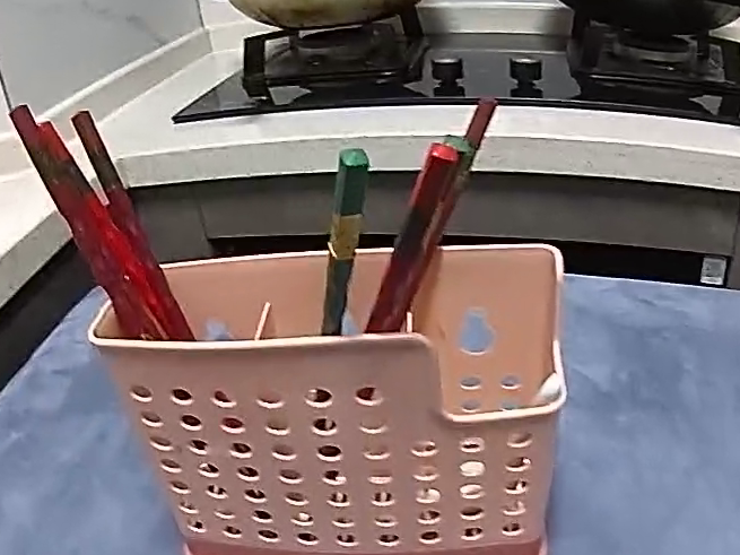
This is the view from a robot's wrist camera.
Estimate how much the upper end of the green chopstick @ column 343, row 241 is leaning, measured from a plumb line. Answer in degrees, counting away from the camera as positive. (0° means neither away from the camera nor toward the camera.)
-22
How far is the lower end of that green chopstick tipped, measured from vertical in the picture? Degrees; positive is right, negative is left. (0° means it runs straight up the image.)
-8
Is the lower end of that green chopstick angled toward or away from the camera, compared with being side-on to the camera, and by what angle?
Away by 49 degrees.
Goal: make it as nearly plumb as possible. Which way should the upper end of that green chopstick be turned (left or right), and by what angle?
Turn it left by 12 degrees.
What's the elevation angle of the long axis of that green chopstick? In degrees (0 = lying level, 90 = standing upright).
66 degrees.
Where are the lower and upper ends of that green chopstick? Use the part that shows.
column 330, row 335 and column 357, row 148
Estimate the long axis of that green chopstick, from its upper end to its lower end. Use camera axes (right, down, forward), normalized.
x=-0.12, y=0.63, z=0.77
